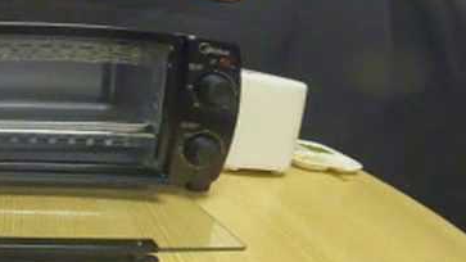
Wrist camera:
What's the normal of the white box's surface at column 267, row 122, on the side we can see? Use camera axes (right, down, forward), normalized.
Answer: [0.36, 0.35, -0.87]
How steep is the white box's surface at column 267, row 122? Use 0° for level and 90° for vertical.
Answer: 85 deg
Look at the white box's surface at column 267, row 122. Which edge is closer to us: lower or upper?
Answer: upper
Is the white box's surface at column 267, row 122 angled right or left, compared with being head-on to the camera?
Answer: right
